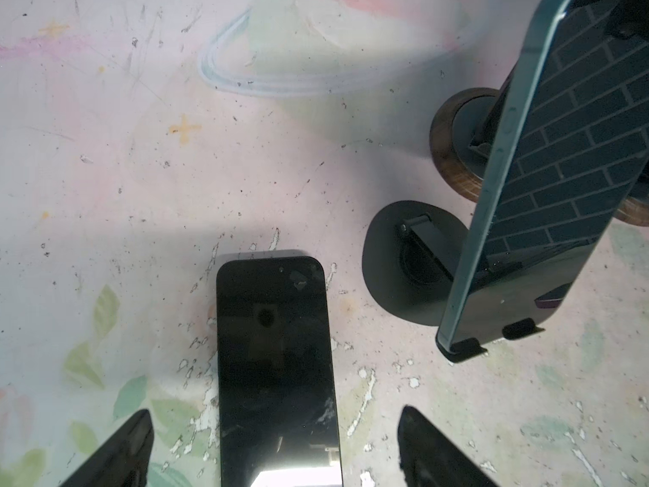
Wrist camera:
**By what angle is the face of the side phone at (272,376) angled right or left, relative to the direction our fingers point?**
1 degree right.

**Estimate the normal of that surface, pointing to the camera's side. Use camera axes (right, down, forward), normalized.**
(0.20, -0.23, -0.95)

